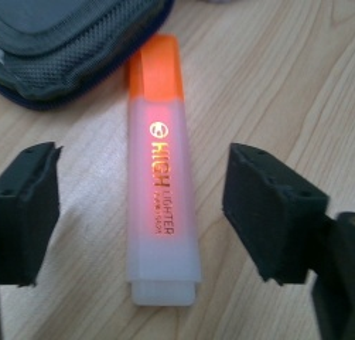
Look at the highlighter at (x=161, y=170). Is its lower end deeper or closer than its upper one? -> Closer
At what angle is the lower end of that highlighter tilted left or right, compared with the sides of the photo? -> 3° right
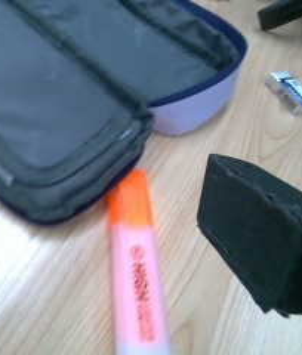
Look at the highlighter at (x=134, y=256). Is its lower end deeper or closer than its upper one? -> Closer
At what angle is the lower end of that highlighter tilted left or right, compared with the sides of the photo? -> 5° right
